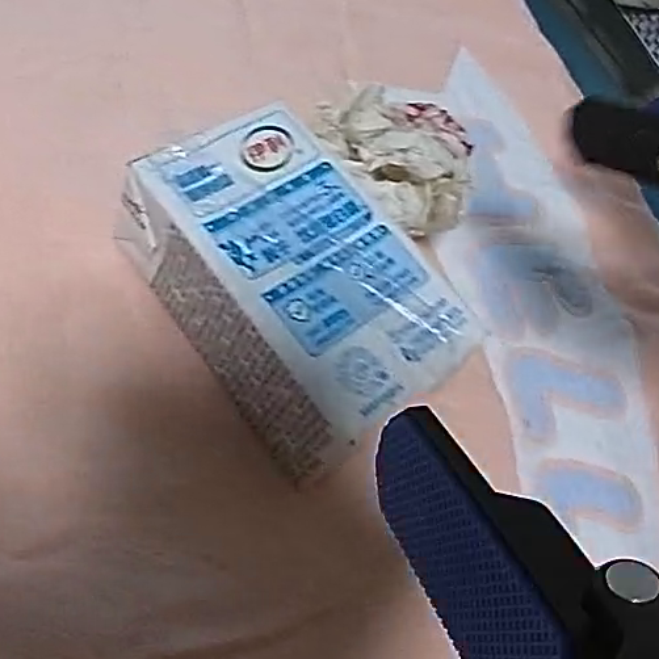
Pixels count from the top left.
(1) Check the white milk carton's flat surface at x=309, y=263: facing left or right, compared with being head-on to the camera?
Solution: Right.
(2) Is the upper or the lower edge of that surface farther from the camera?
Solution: The upper edge.
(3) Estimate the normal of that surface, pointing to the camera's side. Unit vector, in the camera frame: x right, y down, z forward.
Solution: x=0.28, y=-0.47, z=-0.84
